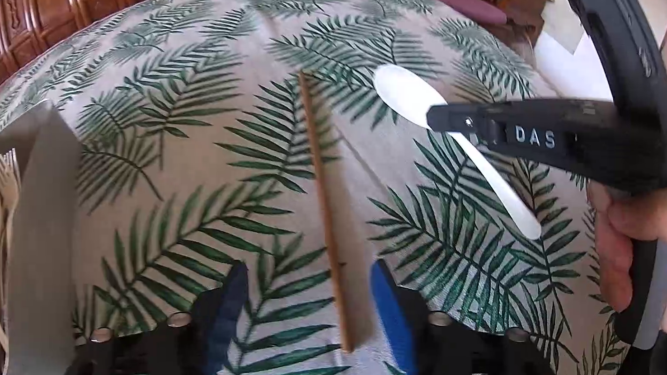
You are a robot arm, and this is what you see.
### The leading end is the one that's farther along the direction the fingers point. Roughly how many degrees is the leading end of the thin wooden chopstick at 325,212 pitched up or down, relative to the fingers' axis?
up by 43°

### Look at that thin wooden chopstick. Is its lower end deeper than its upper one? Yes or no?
no

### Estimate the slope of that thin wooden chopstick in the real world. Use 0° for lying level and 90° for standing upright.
0°

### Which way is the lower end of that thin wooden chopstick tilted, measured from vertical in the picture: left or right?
right

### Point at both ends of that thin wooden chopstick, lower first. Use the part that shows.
347,353 and 301,71

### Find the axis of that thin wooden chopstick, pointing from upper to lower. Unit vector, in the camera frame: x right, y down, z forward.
(0.16, 0.83, -0.54)

